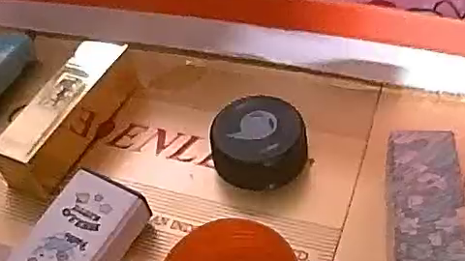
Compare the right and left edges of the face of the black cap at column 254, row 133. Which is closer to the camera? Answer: The right edge.
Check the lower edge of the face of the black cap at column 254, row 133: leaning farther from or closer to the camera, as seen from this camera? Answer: Closer to the camera.
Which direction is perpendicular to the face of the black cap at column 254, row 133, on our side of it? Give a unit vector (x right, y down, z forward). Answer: (-0.14, -0.64, -0.75)
